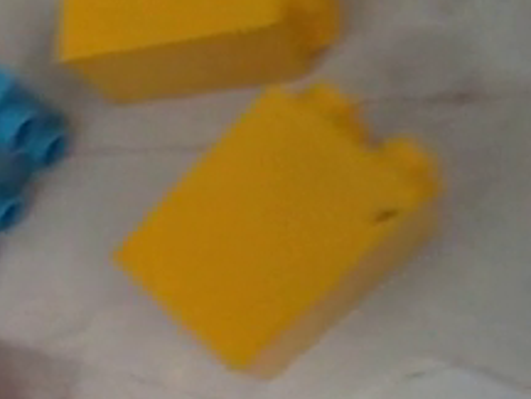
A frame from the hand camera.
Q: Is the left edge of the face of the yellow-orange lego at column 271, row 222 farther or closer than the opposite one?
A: farther
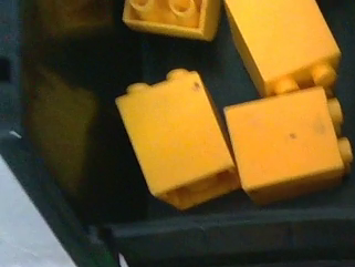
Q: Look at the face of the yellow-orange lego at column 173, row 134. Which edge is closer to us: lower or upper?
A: the lower edge
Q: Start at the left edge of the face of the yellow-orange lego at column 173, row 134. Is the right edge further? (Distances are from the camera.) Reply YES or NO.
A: NO
